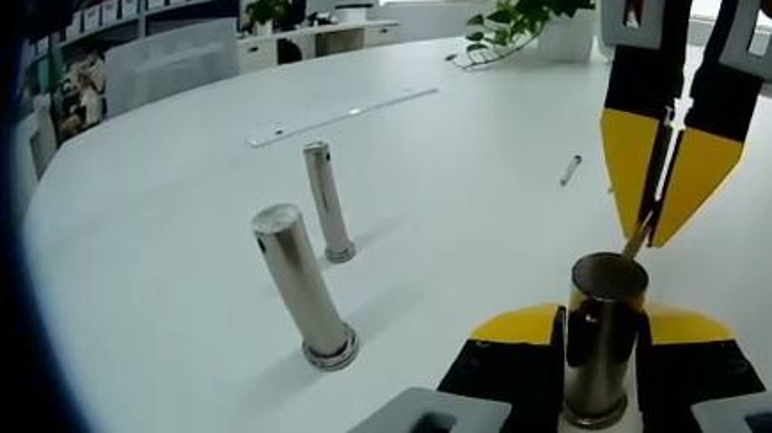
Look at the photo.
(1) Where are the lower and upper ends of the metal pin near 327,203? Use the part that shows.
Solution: 343,262 and 315,142
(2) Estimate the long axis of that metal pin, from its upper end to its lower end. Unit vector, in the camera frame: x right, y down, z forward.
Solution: (0.15, 0.85, 0.51)
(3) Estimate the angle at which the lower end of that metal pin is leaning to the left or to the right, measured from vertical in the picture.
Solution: right by 13°
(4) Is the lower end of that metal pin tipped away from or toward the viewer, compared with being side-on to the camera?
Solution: away
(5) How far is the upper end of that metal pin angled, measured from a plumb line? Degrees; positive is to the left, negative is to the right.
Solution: 0
